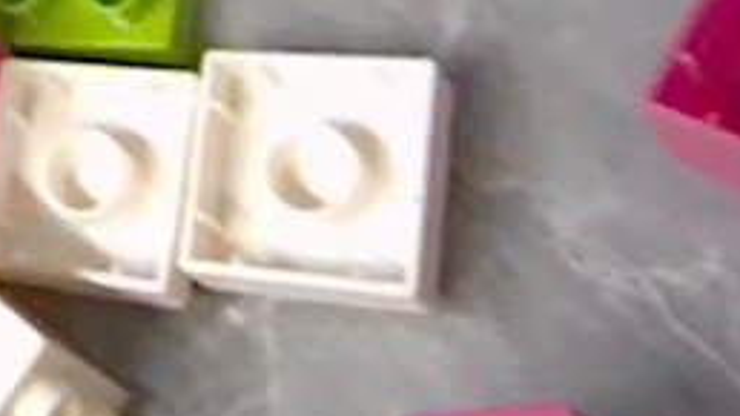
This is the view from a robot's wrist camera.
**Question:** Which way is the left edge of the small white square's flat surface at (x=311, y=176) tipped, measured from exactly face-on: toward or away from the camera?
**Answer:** away

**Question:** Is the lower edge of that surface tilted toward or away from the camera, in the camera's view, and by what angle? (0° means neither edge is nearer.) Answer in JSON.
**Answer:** {"direction": "toward", "degrees": 15}

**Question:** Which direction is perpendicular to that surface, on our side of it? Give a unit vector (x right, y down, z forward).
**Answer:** (-0.29, -0.24, -0.93)

